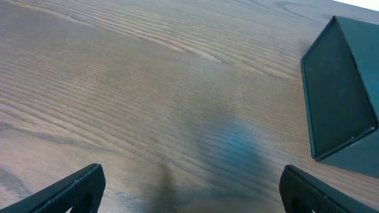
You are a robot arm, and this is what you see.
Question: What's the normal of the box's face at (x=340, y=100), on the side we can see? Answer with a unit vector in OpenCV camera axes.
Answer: x=-0.96, y=-0.27, z=0.07

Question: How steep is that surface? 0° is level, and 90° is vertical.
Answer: 90 degrees

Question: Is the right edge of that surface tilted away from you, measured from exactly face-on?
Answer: no

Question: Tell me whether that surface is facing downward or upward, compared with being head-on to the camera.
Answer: upward

